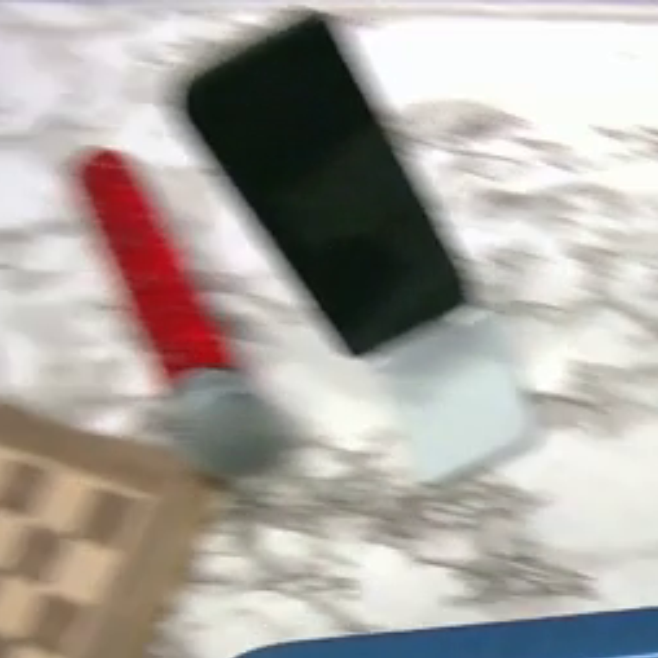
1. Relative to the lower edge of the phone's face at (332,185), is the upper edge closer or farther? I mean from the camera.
Closer
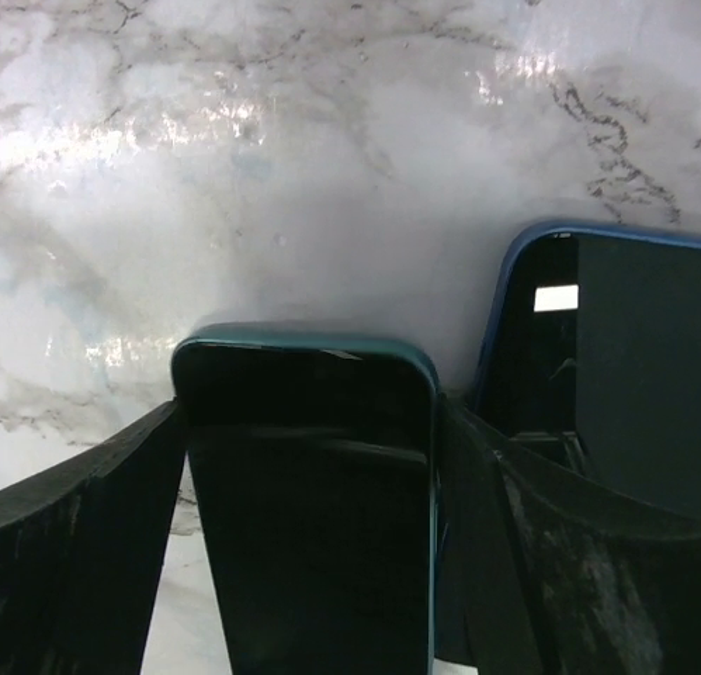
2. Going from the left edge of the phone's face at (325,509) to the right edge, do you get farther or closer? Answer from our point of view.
Closer
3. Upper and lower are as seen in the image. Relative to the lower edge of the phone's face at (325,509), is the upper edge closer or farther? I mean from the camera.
Closer
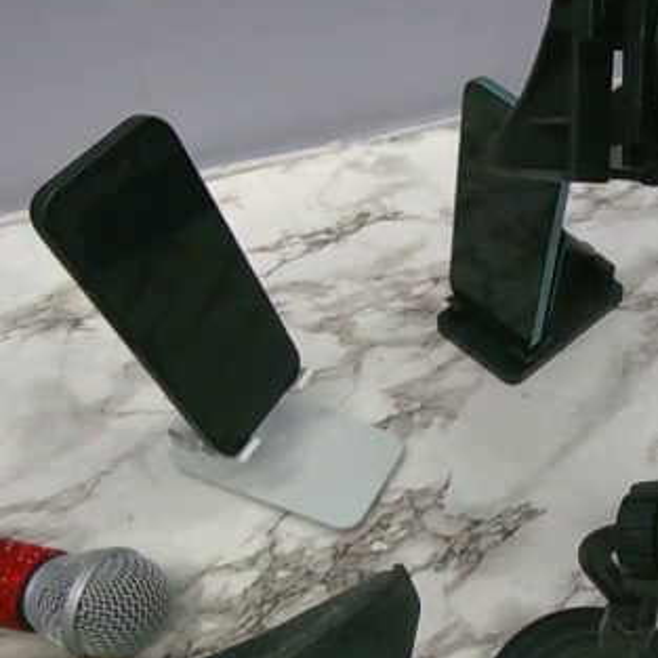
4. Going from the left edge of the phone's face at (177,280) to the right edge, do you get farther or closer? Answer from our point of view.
Farther
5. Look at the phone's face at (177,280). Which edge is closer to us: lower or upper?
Upper
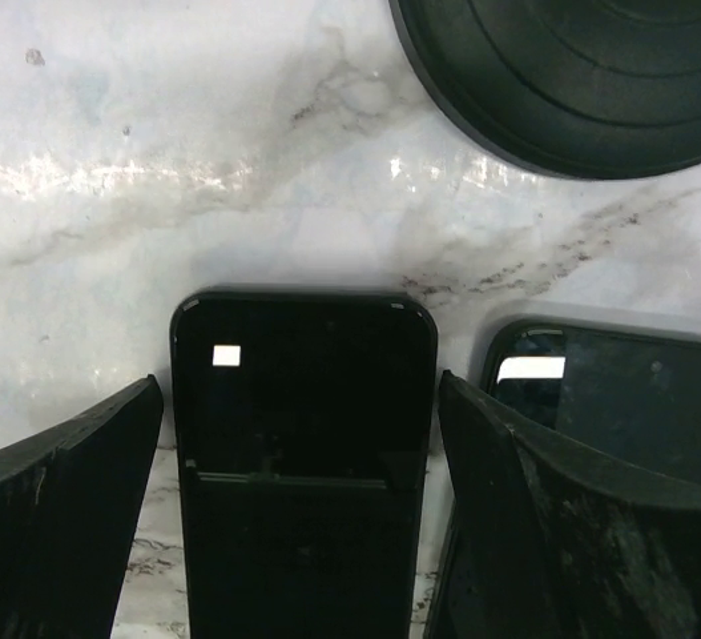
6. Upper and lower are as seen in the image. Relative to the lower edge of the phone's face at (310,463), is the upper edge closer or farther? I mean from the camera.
Closer
